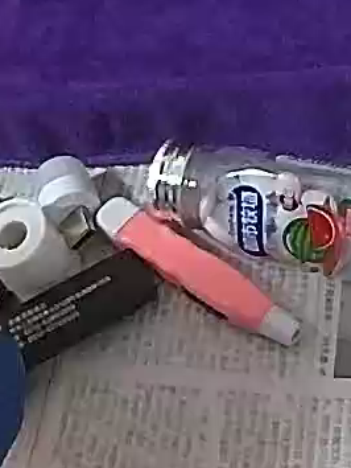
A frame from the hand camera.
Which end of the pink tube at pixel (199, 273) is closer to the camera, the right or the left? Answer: right
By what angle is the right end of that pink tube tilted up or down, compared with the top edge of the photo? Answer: 34° down
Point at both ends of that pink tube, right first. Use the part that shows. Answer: (298, 338) and (102, 205)
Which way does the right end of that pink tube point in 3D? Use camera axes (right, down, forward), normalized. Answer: [0.72, 0.48, -0.50]
